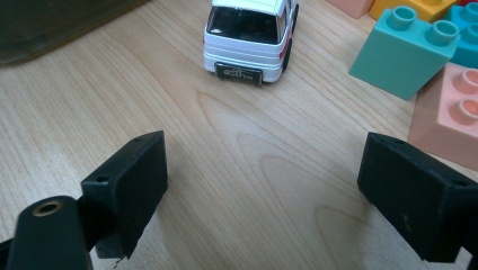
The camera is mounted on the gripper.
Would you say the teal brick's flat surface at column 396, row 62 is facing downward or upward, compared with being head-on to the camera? Down.
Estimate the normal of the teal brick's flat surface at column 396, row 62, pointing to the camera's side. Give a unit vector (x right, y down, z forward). x=-0.55, y=0.73, z=-0.39
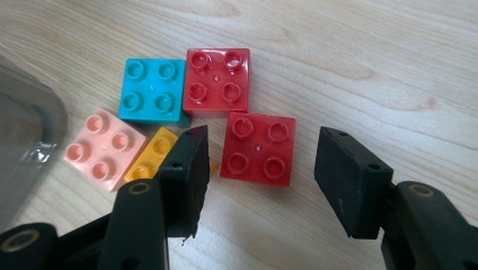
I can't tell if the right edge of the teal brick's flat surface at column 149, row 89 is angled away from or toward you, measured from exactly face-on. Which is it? Toward.
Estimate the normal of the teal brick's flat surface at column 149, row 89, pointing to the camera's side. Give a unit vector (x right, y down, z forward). x=-0.08, y=-0.15, z=-0.99
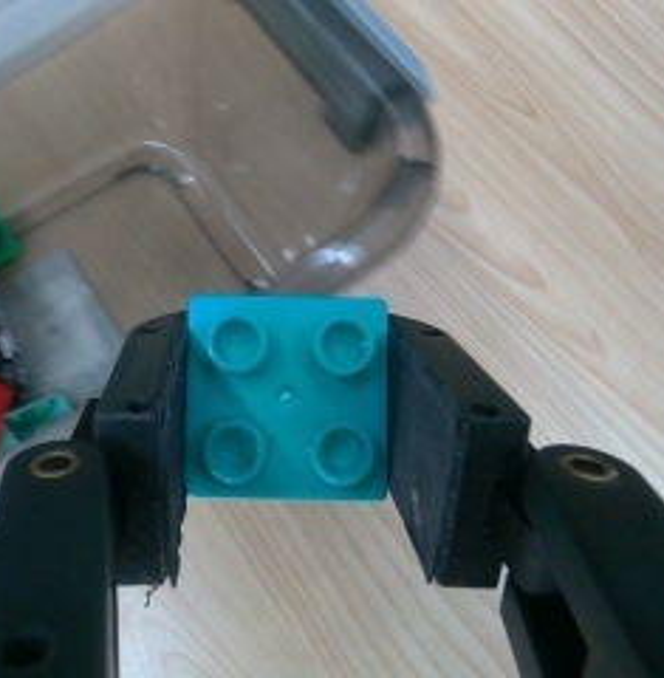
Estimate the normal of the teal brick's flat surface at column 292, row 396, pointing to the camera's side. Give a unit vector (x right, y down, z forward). x=0.16, y=-0.05, z=-0.99
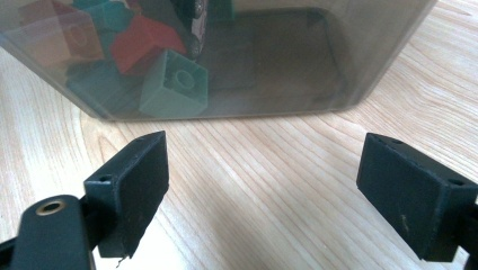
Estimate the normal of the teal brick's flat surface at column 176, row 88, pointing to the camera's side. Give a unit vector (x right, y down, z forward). x=0.00, y=0.86, z=-0.51
